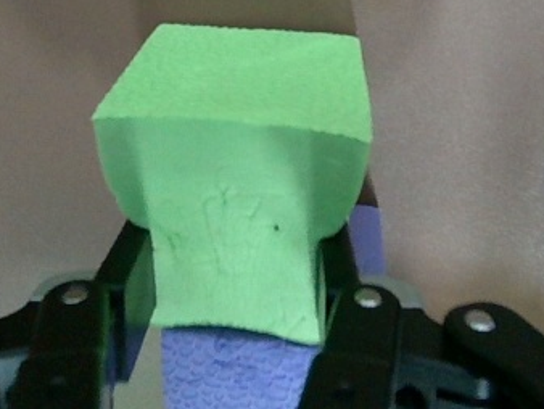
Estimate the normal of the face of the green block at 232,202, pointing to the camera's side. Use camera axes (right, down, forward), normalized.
[-0.09, 0.59, -0.81]
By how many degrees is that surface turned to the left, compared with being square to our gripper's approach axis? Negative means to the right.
5
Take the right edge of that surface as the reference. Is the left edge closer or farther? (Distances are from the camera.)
farther
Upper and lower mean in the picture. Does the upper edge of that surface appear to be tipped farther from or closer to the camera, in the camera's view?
closer to the camera
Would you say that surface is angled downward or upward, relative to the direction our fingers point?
downward
